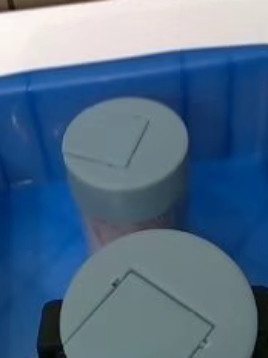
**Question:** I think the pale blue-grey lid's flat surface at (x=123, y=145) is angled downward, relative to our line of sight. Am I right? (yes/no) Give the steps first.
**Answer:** Normal (right, down, forward): x=-0.01, y=-0.62, z=-0.78
Result: No.

